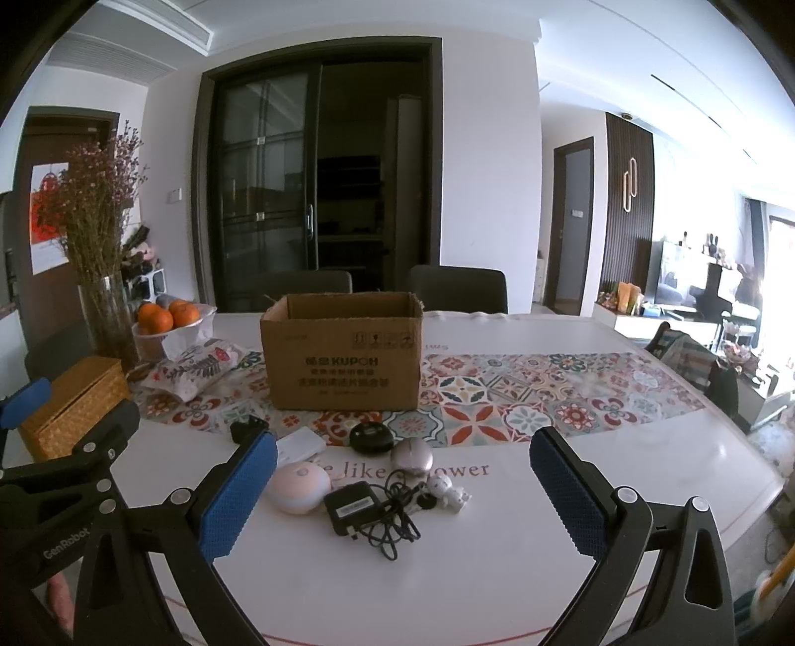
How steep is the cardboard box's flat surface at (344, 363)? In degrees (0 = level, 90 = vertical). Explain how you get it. Normal (right, down, forward): x=0.04, y=0.36, z=-0.93
Up: x=0.01, y=-0.94, z=-0.34
Result: 89 degrees
